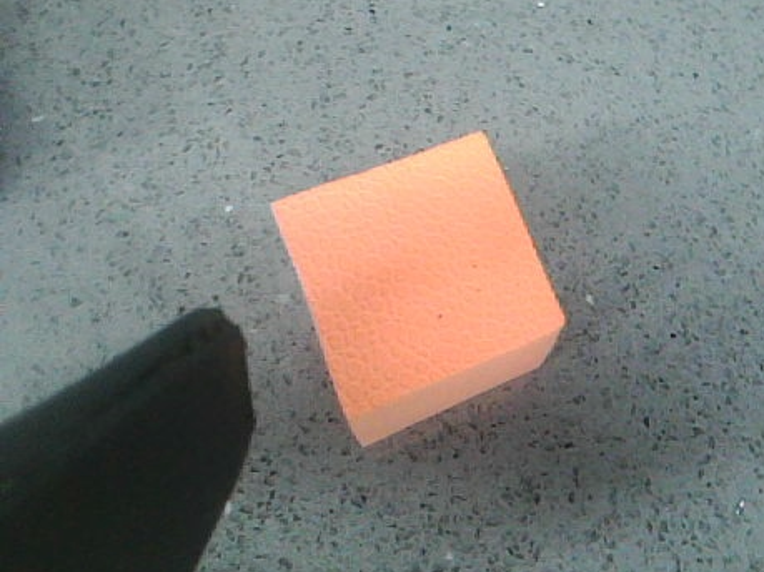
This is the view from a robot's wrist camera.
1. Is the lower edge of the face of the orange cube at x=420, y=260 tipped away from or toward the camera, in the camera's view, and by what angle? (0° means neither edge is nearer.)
17 deg toward
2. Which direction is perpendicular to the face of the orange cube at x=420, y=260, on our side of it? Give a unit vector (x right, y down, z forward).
(-0.04, -0.26, -0.96)
